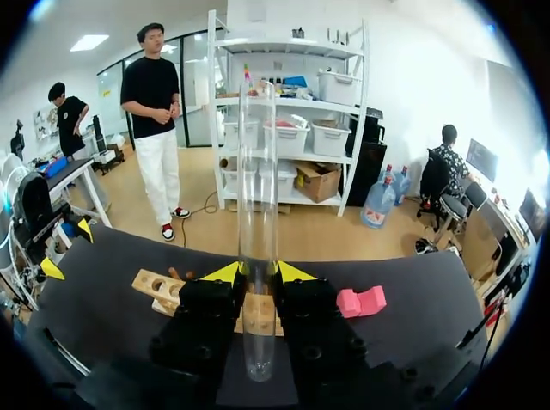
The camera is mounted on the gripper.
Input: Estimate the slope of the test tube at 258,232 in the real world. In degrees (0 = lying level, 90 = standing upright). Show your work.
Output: Ends: upper 258,80; lower 261,381
Axis, lower to upper (right, down, forward): x=-0.02, y=-0.99, z=0.12
Up: x=0.07, y=-0.80, z=-0.60
Result: 46°
